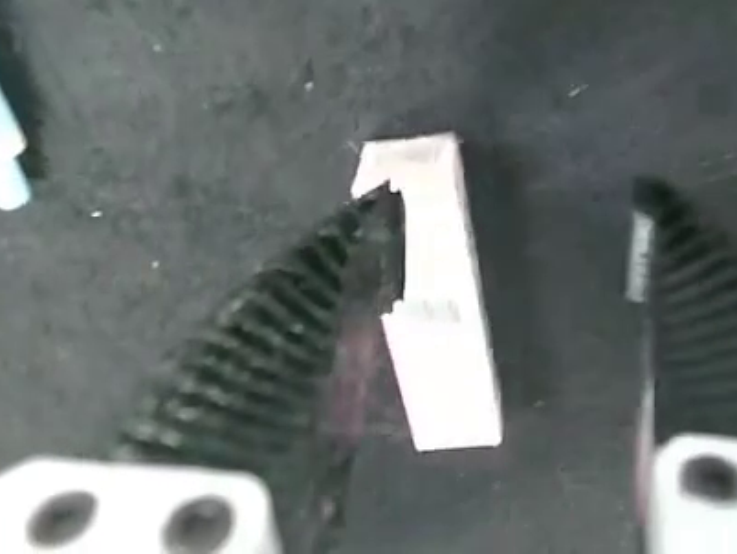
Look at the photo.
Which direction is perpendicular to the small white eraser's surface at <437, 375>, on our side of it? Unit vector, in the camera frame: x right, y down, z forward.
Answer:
(-0.16, 0.69, -0.70)
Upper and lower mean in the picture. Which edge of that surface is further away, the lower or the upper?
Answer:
Lower.
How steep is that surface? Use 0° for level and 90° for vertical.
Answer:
5 deg.
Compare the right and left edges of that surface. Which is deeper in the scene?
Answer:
Left.
